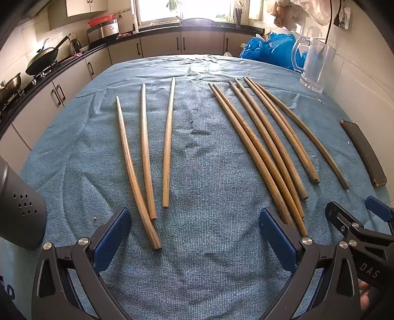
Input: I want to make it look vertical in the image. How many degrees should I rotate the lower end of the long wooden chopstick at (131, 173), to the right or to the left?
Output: turn it 15° left
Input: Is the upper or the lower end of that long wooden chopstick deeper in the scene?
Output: upper
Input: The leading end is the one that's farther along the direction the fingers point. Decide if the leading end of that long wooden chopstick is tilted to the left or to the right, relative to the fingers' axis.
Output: left
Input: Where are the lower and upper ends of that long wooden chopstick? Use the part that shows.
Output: (157, 249) and (117, 95)
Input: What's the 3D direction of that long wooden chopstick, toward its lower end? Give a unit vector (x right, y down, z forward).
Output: [0.45, 0.72, -0.53]
